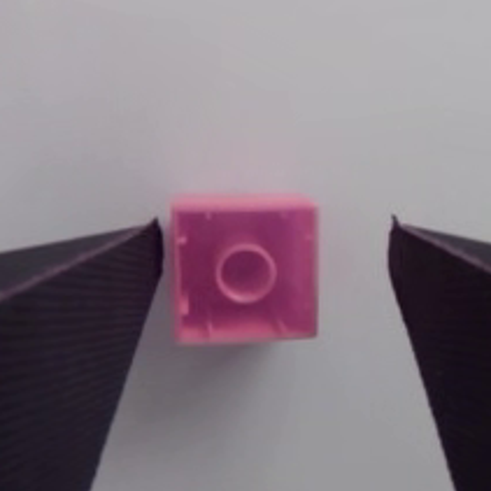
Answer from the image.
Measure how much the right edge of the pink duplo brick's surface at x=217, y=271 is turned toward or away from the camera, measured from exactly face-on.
Away by 2°.
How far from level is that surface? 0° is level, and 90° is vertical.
1°.
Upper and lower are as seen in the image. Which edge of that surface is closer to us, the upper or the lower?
Upper.
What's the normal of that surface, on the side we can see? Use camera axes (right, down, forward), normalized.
(0.09, 0.24, -0.97)
